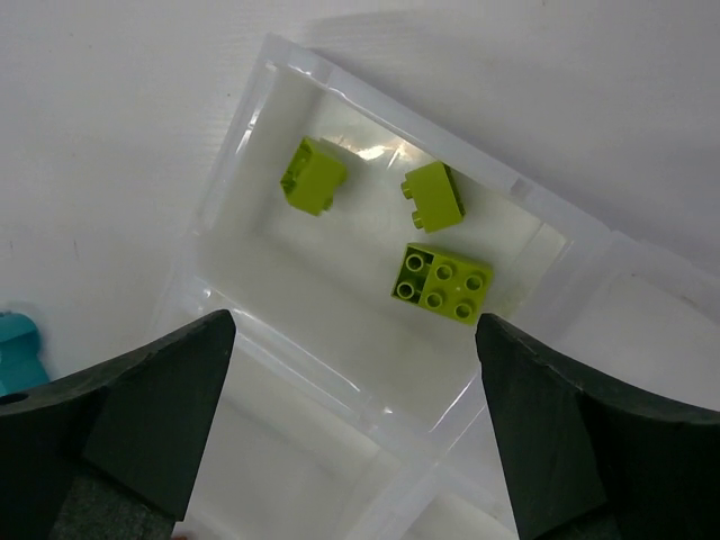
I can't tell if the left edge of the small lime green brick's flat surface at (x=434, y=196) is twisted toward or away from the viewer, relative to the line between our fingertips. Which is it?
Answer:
away
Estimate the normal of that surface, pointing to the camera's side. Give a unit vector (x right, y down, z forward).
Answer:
x=-0.30, y=0.18, z=-0.94
